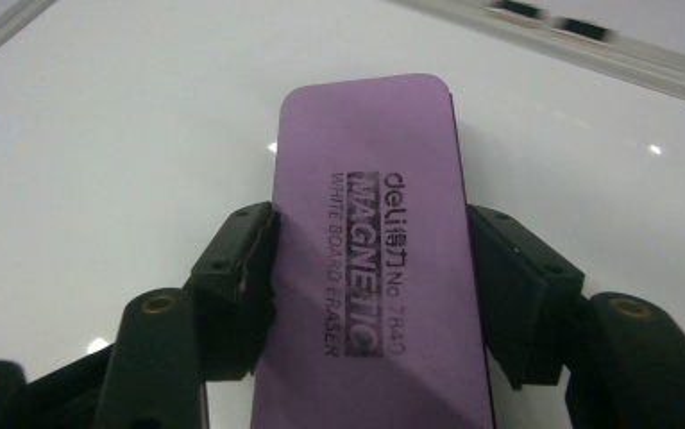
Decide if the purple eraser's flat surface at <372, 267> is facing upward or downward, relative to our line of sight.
upward
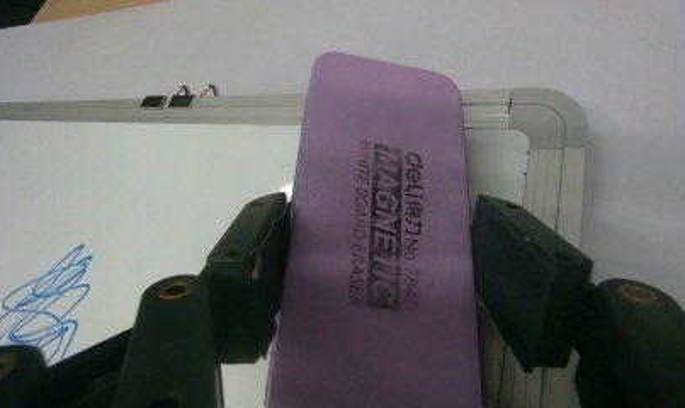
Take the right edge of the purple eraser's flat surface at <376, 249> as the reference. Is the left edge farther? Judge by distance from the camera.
nope
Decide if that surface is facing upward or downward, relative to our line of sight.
upward
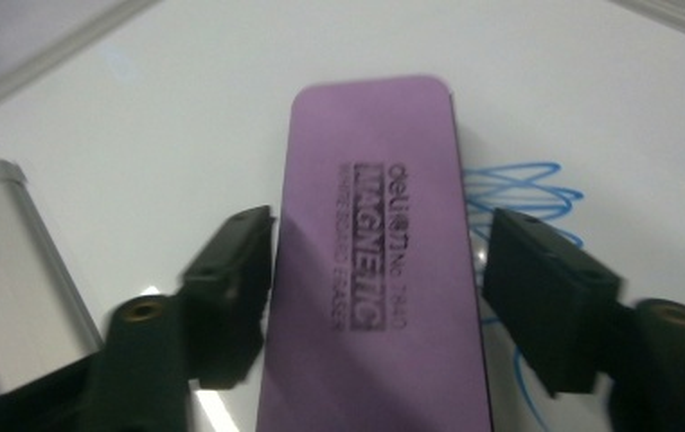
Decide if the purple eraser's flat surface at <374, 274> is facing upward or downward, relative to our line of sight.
upward
